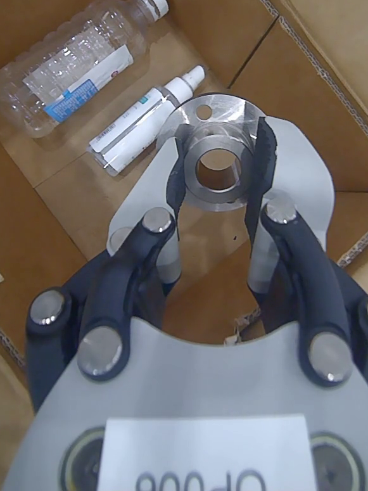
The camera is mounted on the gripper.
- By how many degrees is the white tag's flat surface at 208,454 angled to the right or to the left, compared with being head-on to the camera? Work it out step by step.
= Normal (right, down, forward): (-0.11, -0.59, -0.80)
Result: left by 3 deg
